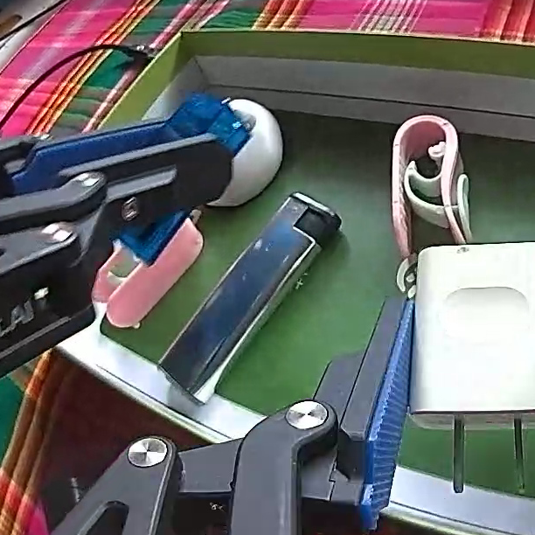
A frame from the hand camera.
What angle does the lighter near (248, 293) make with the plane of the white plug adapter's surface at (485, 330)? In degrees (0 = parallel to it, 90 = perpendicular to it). 1°
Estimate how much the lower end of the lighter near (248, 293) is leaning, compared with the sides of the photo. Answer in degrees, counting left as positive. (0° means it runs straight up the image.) 38
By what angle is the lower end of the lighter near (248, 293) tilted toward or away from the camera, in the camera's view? toward by 4°
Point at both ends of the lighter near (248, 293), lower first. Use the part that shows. (178, 387) and (321, 201)
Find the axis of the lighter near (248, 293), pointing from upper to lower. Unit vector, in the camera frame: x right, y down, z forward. [-0.62, 0.77, -0.13]
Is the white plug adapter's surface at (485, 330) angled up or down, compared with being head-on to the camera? up
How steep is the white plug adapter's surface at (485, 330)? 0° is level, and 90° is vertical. 2°
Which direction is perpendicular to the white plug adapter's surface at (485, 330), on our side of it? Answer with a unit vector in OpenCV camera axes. [-0.39, -0.47, -0.79]
